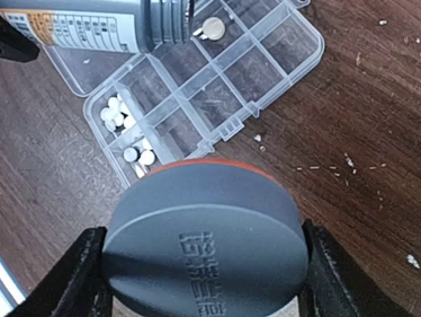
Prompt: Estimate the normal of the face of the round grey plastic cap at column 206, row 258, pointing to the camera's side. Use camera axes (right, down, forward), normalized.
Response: [0.02, 0.52, -0.86]

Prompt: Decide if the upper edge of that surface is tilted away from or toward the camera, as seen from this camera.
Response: Toward

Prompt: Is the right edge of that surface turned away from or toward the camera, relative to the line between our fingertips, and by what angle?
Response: 0 degrees

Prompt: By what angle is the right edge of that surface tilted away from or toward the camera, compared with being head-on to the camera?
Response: 1 degree away

